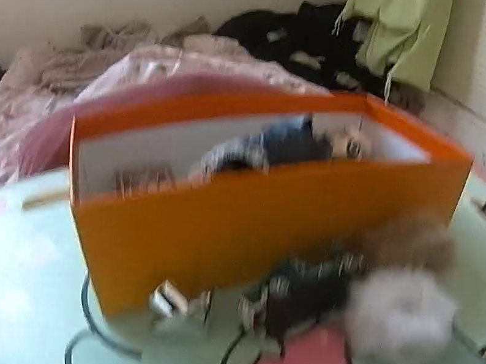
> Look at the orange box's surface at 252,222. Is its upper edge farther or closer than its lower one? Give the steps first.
Normal (right, down, forward): [0.34, 0.46, -0.82]
Result: closer
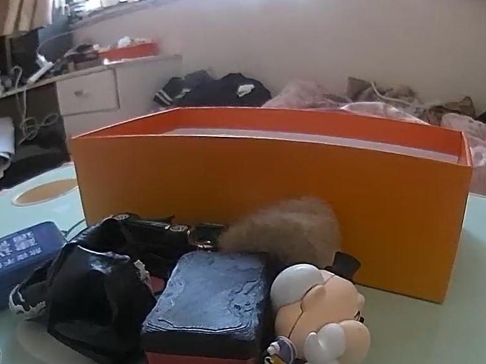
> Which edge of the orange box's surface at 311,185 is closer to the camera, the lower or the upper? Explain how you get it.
Normal (right, down, forward): [-0.46, 0.29, -0.84]
Result: the upper edge
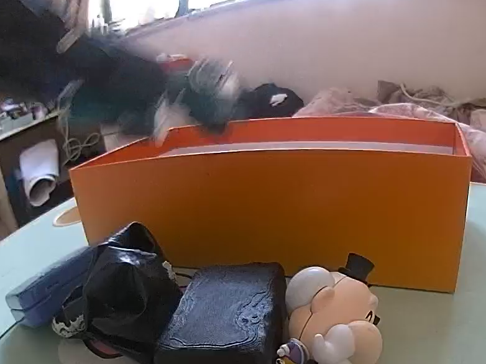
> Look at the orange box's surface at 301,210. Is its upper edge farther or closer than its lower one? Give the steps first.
Normal (right, down, forward): [-0.43, 0.33, -0.84]
Result: closer
